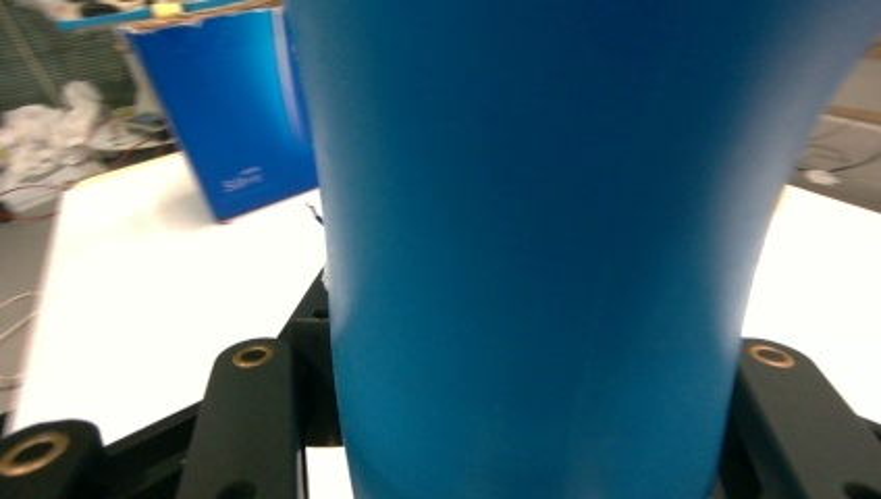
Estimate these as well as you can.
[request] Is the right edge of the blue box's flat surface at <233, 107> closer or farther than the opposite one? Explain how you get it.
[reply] Normal (right, down, forward): [0.52, 0.43, -0.74]
Result: Farther.
